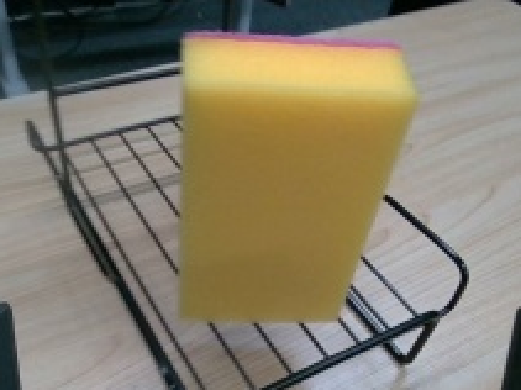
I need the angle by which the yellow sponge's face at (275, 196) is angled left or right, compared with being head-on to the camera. 4 degrees right
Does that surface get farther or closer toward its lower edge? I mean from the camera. farther
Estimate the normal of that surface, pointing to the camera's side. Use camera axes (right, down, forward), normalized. x=0.03, y=0.62, z=-0.79
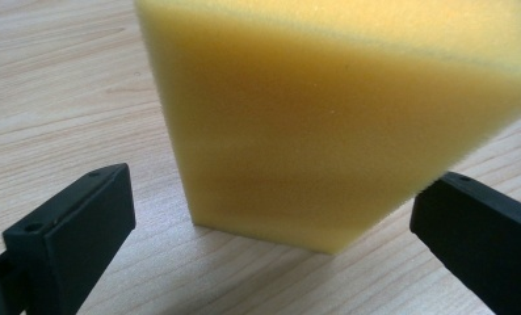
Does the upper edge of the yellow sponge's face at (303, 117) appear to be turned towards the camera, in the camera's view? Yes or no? yes
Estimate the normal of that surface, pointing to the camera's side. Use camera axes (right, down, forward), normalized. x=-0.15, y=0.82, z=-0.55
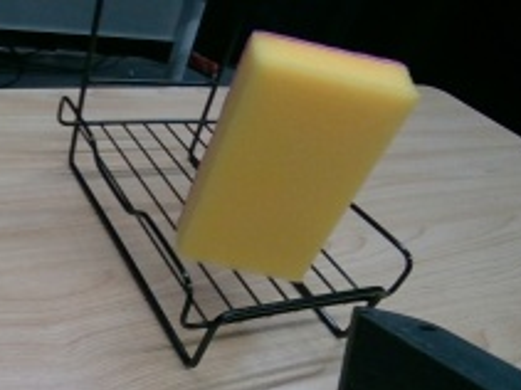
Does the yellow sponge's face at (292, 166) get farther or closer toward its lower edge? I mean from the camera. farther
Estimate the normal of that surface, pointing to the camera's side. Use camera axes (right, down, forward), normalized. x=0.08, y=0.52, z=-0.85
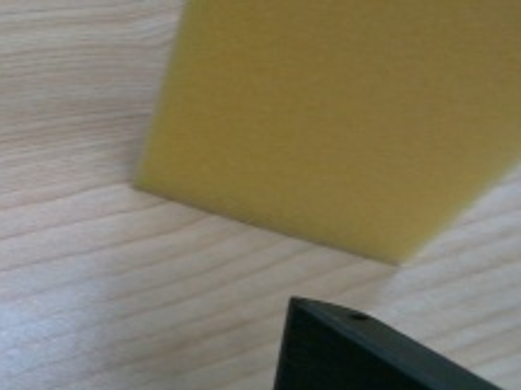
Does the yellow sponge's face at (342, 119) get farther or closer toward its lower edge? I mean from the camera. farther
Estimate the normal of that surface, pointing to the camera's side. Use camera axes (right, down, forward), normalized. x=-0.09, y=0.70, z=-0.71
